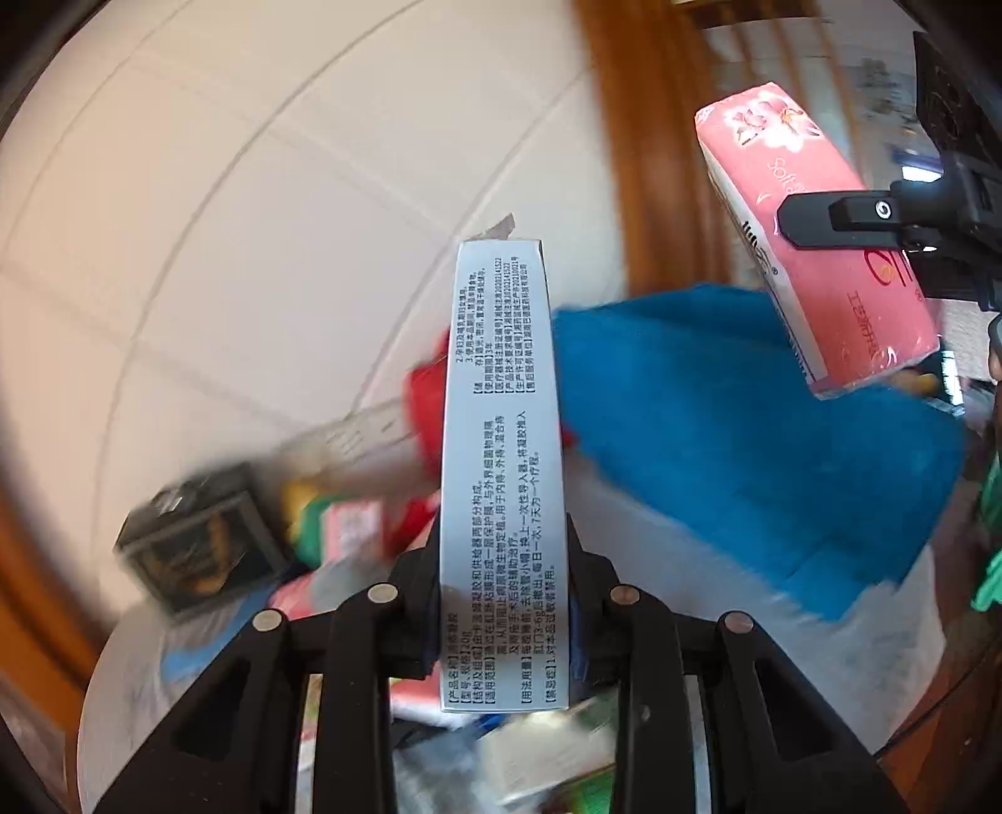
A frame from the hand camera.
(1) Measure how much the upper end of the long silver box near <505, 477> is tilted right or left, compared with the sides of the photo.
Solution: 1 deg left
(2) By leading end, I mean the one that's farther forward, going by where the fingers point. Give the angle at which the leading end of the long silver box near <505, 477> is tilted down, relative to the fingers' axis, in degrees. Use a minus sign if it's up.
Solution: -53
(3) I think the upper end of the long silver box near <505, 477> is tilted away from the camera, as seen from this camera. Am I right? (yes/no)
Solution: yes
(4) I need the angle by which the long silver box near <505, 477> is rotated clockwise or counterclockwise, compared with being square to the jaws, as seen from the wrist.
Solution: 1 deg counterclockwise
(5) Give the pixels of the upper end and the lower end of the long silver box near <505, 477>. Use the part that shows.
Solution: <501, 239> and <508, 713>
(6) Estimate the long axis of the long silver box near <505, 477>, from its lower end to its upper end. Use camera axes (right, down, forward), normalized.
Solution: (-0.01, -0.91, 0.42)
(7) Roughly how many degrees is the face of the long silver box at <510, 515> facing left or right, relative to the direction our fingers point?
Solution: 4 deg left
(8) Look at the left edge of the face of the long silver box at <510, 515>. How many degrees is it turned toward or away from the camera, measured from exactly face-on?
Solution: 1 deg away
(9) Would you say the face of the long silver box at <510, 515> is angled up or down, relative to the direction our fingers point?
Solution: up
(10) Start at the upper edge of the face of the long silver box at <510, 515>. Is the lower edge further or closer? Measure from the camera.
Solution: closer
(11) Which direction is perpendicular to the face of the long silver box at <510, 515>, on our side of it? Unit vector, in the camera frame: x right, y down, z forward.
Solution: (-0.04, -0.41, -0.91)
